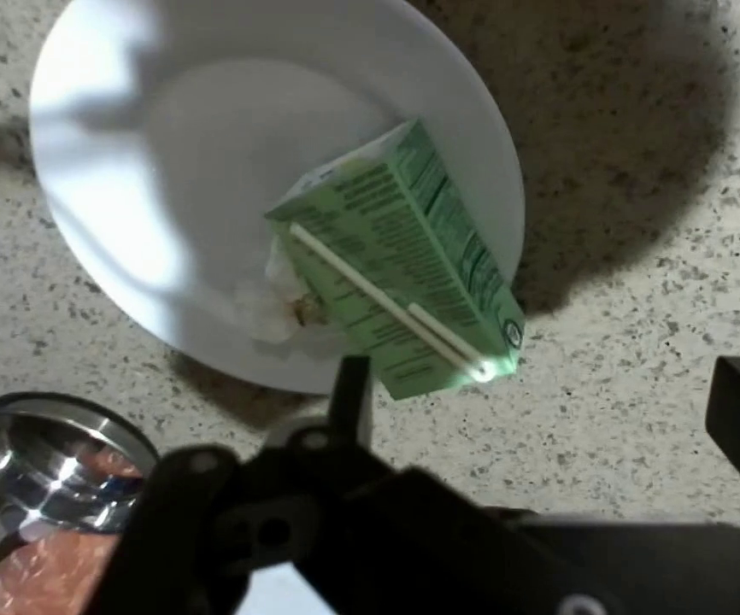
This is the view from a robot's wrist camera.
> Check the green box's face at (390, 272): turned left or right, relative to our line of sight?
left
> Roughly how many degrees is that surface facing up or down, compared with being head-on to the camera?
35 degrees down
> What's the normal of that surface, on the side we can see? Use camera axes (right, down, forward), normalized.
(-0.30, 0.60, -0.74)
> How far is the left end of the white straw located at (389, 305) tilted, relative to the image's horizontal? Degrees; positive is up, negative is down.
39
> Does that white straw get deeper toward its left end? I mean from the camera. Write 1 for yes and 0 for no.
0
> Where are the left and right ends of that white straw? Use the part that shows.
(290, 225) and (486, 383)
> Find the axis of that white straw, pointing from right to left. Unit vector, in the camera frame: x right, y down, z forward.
(-0.77, -0.62, -0.15)
